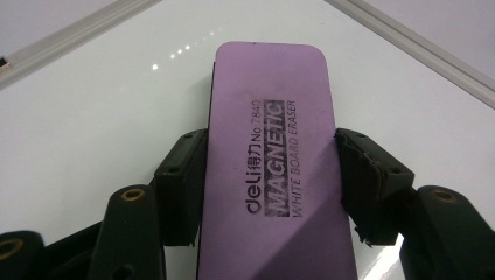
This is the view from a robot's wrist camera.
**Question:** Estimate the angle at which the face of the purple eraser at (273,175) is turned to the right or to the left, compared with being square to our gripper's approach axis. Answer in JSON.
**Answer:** {"direction": "right", "degrees": 3}

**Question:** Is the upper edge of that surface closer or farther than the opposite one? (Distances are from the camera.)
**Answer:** farther

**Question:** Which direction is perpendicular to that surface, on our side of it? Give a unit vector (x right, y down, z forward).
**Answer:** x=0.05, y=-0.40, z=-0.92

